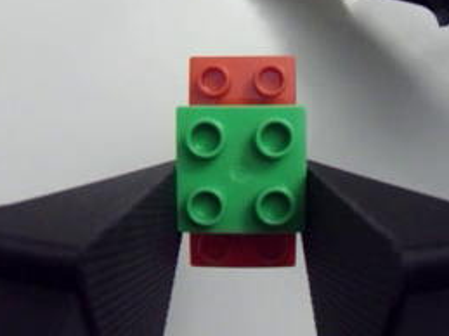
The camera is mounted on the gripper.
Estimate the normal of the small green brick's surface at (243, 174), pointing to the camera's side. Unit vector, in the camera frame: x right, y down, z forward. x=-0.07, y=-0.03, z=-1.00
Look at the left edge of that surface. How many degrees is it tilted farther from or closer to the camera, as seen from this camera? Farther by 1 deg.
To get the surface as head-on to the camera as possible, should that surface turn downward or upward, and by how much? Turn it down by 1 deg.
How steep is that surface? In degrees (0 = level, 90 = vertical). 12 deg.
